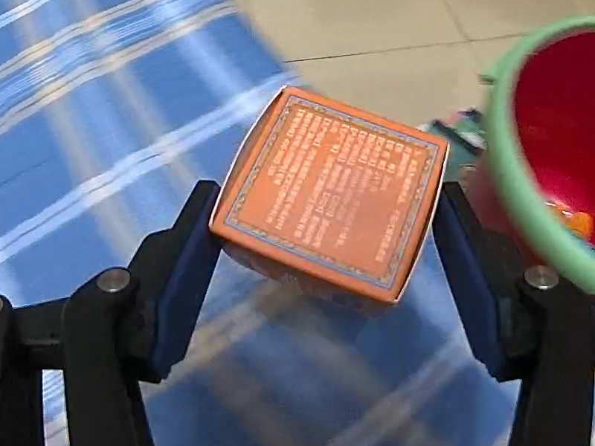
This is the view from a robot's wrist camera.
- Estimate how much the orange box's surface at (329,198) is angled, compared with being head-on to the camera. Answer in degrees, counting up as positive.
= 23
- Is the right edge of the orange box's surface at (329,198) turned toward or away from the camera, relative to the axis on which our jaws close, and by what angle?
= away by 1°
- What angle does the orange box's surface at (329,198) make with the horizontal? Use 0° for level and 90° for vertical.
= 5°
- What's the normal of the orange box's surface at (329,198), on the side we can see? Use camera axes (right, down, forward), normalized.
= (-0.04, -0.34, -0.94)
